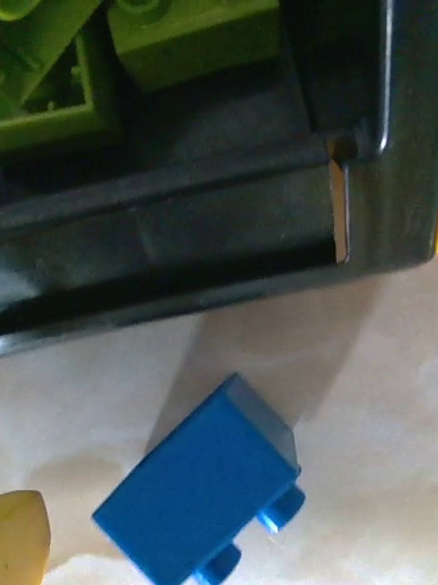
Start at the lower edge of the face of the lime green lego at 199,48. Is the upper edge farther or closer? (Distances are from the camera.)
Closer.
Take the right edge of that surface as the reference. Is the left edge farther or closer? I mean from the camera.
Closer.
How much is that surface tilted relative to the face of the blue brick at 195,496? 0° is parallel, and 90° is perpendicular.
88°.
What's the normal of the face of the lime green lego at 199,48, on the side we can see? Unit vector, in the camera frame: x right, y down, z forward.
x=0.21, y=0.97, z=-0.12
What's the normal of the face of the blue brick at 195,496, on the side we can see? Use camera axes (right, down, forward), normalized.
x=-0.13, y=-0.05, z=-0.99
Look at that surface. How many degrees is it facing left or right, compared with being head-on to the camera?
10° left.
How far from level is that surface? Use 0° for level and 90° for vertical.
3°.
